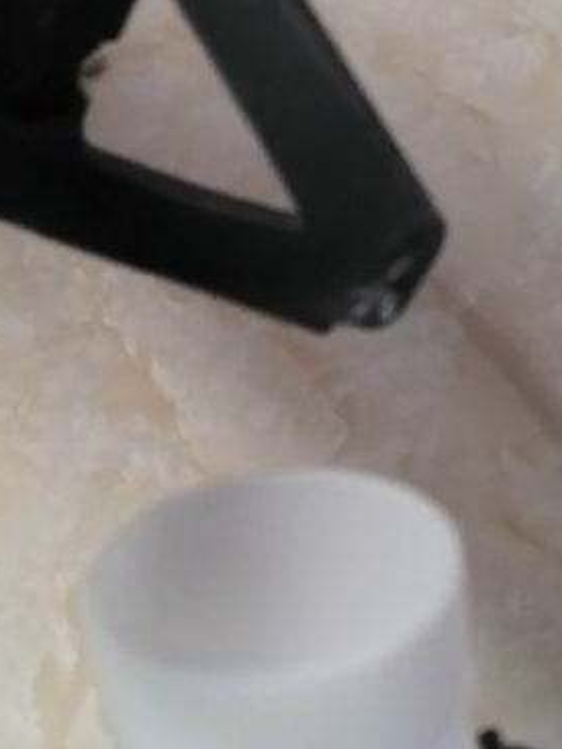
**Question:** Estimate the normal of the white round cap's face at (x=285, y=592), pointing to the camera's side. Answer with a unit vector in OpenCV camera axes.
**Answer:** (-0.04, -0.91, -0.41)

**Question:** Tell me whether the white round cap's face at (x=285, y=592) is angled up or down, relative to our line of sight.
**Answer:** up

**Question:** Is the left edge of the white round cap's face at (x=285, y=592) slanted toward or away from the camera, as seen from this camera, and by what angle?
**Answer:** away from the camera by 3 degrees

